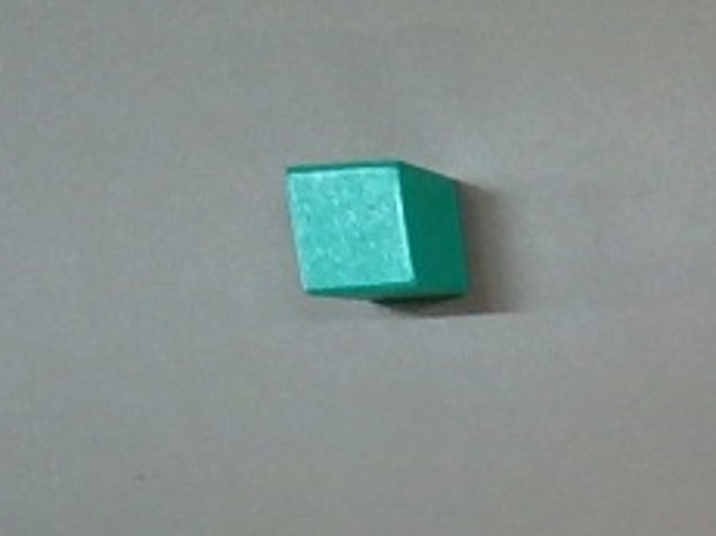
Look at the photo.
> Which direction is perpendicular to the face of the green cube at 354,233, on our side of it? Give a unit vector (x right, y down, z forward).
x=-0.48, y=-0.05, z=-0.88
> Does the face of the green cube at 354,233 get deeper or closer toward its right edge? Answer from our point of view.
Closer
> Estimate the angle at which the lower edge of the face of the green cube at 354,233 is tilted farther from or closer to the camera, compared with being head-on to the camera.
Closer by 5°
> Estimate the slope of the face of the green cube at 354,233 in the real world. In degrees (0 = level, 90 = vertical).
0°
